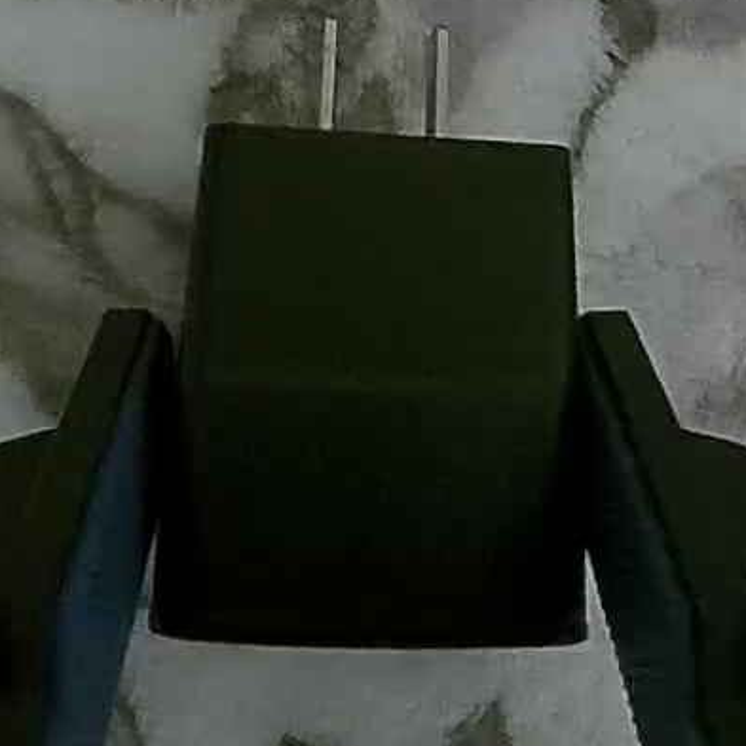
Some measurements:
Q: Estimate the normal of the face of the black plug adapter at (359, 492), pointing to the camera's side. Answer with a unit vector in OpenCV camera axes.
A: [0.08, 0.19, -0.98]
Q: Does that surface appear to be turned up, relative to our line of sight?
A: No
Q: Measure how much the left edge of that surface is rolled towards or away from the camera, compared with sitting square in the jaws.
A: 3° towards
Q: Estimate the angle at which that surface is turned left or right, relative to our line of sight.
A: 4° right
